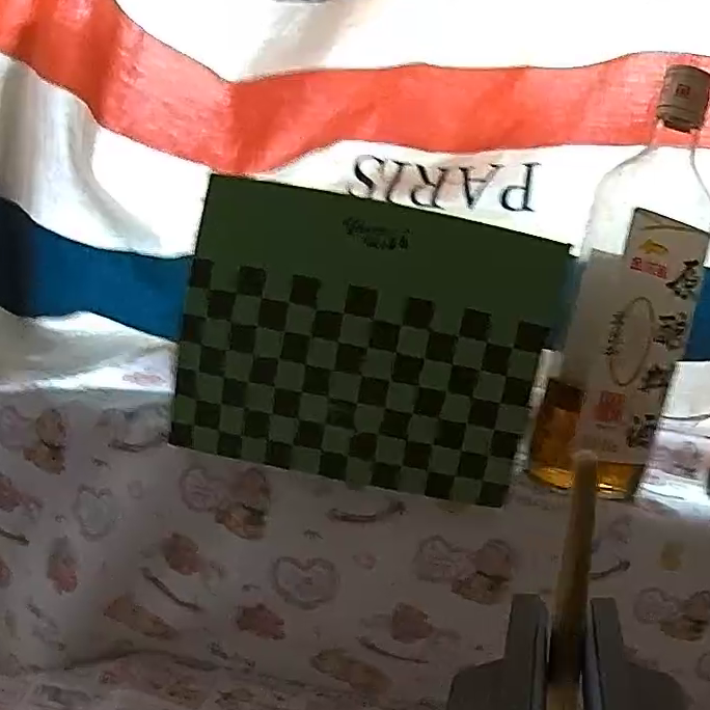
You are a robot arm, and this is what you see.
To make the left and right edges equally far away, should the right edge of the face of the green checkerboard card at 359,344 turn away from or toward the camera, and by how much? turn it 6° away from the camera
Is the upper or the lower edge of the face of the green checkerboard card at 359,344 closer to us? upper
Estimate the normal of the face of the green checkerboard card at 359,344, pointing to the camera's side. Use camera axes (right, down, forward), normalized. (-0.11, 0.18, -0.98)
